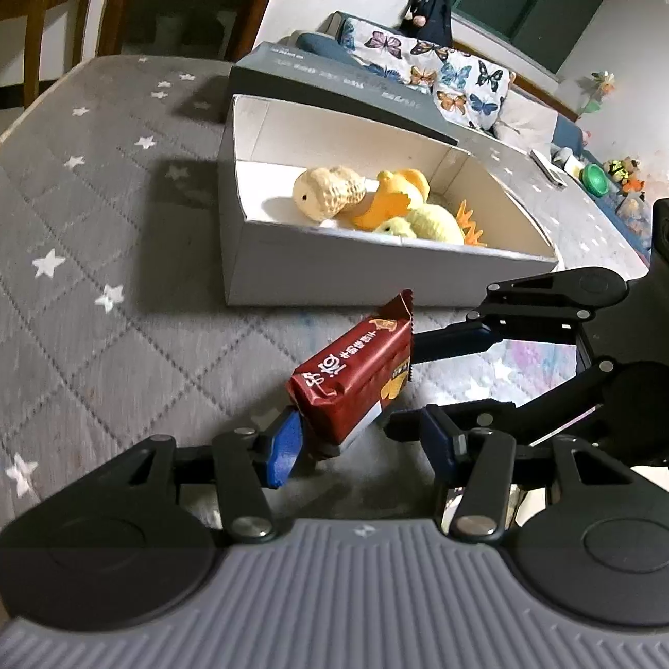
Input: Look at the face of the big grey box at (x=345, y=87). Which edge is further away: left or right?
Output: right
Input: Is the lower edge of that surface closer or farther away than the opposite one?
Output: closer
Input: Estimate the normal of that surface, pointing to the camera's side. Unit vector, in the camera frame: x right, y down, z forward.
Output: (0.33, -0.58, -0.75)
